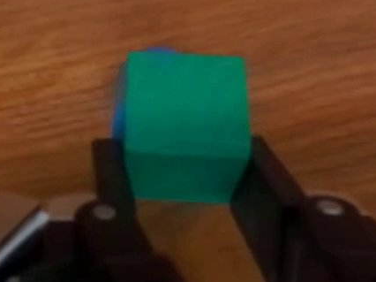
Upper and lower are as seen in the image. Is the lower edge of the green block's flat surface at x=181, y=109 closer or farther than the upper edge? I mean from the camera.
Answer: Closer
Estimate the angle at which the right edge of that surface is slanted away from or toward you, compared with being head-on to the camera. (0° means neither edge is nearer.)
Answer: 5° away
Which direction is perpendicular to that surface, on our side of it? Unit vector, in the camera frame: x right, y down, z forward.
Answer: x=0.08, y=-0.51, z=-0.86
